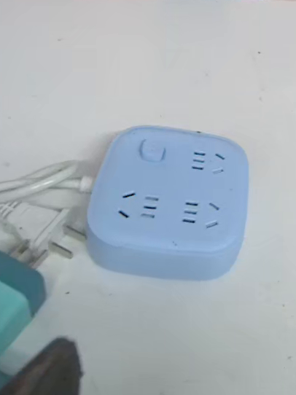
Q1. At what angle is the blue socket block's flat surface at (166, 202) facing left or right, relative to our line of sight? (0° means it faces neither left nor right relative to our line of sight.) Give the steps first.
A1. Normal (right, down, forward): [0.03, -0.62, -0.78]
Result: 4 deg right

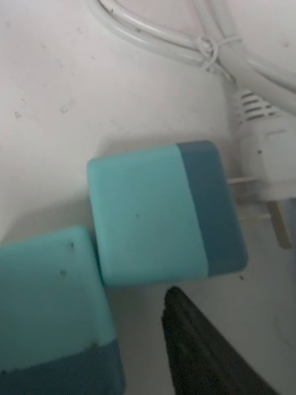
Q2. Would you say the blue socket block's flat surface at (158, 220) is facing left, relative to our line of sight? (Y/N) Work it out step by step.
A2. Normal (right, down, forward): [0.15, -0.10, -0.98]
Result: N

